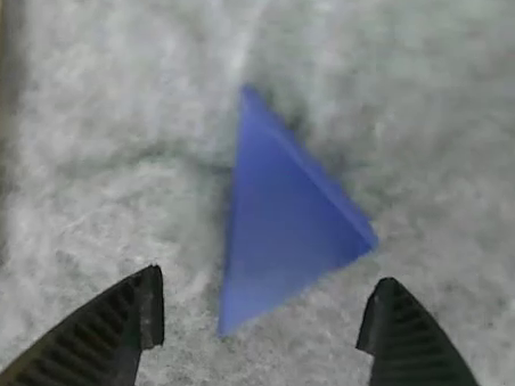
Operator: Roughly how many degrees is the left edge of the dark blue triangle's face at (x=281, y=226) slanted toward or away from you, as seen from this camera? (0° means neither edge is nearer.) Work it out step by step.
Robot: Normal (right, down, forward): (0.02, 0.51, -0.86)
Result: toward by 4 deg
